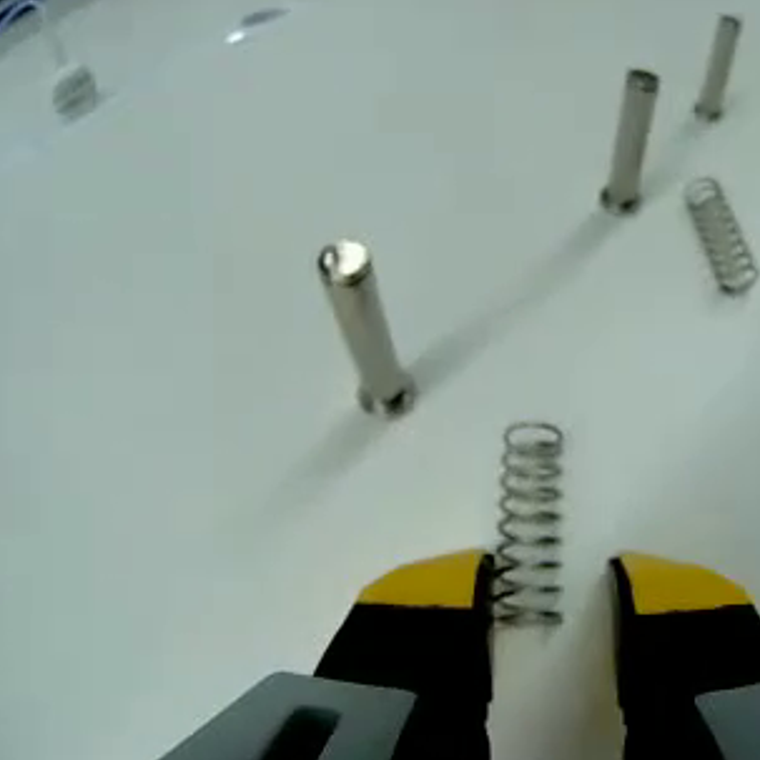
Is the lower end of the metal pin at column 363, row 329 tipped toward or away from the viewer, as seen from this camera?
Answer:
away
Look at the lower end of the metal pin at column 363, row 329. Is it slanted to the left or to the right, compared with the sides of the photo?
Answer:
right
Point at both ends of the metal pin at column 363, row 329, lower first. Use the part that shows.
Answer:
column 392, row 416 and column 339, row 241
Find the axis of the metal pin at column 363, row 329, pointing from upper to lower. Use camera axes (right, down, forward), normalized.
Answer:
(0.17, 0.51, 0.84)
